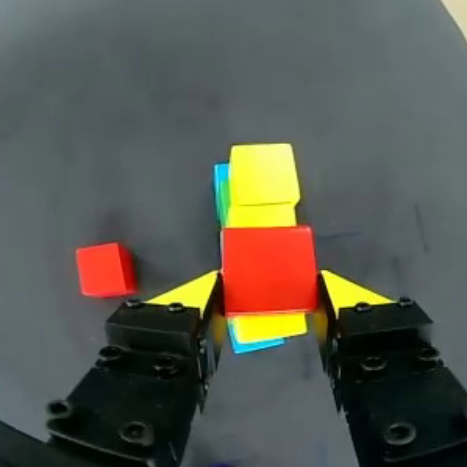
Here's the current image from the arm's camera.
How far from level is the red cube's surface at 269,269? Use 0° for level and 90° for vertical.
9°
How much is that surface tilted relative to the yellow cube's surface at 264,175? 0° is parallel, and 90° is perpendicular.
9°
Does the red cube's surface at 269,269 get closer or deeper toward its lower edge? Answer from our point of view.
Closer
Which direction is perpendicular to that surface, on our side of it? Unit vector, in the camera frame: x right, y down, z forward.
[-0.06, -0.35, -0.94]
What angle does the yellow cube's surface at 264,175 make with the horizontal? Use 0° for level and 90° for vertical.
1°
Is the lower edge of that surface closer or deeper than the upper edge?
Closer
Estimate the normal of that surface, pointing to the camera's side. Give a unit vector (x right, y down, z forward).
[0.03, -0.22, -0.98]
